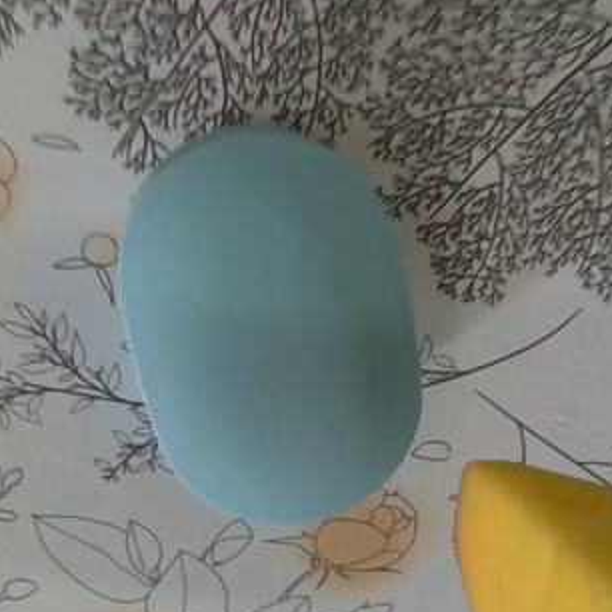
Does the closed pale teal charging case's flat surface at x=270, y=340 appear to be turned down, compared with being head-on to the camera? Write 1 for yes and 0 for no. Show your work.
Normal (right, down, forward): x=0.12, y=0.32, z=-0.94
Result: 1
